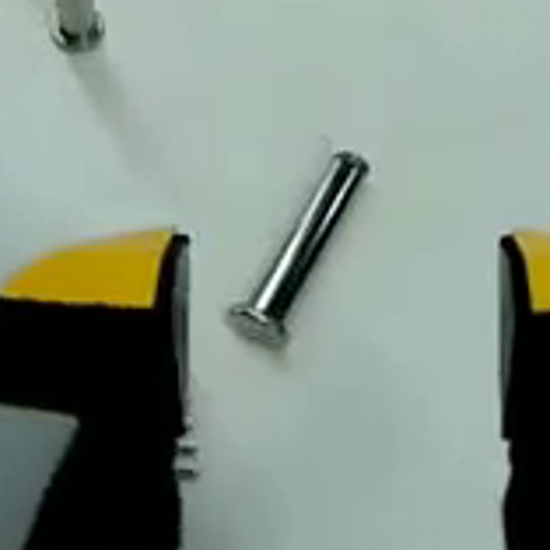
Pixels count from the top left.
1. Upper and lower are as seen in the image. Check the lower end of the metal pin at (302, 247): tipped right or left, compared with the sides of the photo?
Left.
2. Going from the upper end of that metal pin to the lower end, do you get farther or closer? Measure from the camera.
Closer.
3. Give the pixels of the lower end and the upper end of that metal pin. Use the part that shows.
(250, 339) and (354, 153)
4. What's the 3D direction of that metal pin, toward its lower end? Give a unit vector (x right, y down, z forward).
[-0.45, 0.82, -0.35]
